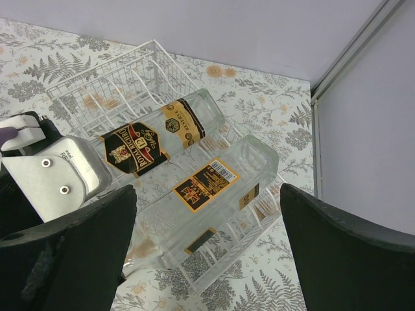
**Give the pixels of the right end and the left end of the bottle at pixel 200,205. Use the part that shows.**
270,146 and 123,271

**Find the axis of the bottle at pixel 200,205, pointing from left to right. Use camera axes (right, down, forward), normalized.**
[0.74, -0.56, 0.37]

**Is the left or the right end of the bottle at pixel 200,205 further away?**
the right end

